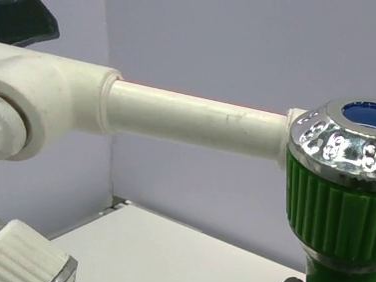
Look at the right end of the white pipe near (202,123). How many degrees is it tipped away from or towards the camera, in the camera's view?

14 degrees towards

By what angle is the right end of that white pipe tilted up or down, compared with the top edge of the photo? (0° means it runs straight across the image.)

13 degrees down

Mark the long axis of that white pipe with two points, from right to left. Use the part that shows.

(285,142) and (107,101)

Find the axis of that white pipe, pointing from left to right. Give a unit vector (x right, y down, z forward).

(0.95, 0.19, -0.25)

